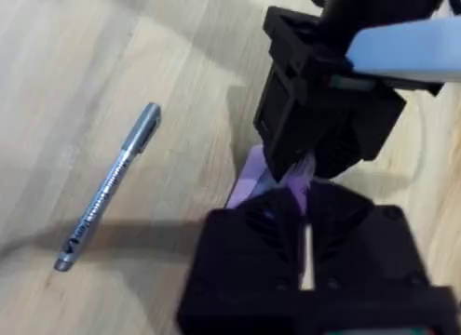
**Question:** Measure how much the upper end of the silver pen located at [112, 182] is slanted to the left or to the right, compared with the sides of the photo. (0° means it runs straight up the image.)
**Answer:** To the right by 30 deg.

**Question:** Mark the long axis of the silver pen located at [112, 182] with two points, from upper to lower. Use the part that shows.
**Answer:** [157, 104] and [60, 271]

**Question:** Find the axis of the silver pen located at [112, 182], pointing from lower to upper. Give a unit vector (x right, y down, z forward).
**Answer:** x=0.43, y=-0.89, z=0.17

